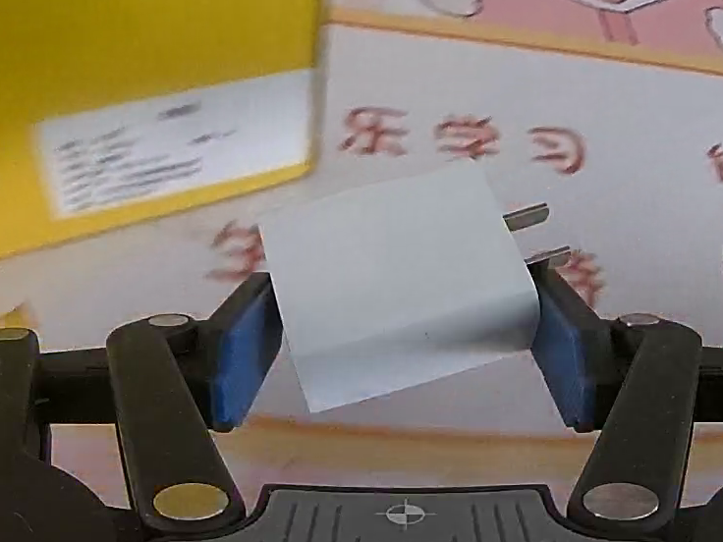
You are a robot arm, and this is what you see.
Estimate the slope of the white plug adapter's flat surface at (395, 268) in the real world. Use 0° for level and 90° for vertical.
10 degrees

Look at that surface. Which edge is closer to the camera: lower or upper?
lower

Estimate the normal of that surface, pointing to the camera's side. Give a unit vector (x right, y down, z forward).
x=-0.09, y=-0.50, z=-0.86

